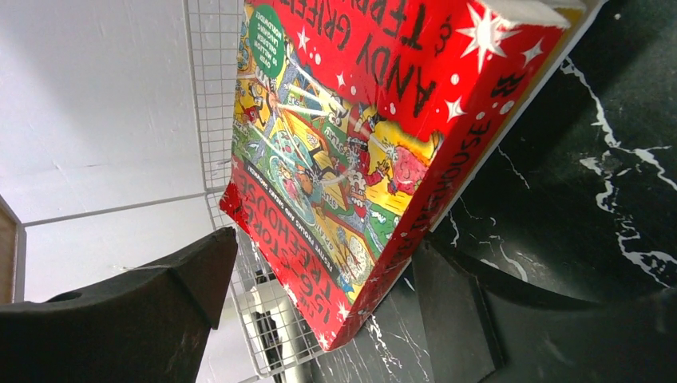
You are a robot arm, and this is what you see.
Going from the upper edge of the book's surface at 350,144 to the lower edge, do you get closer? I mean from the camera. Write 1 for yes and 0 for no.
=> 0
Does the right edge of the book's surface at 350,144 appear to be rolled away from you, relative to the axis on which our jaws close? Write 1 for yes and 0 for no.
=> 0
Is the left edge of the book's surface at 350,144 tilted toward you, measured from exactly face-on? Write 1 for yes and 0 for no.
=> 0
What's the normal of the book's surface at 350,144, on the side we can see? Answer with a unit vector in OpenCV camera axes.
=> [-0.81, 0.26, -0.53]
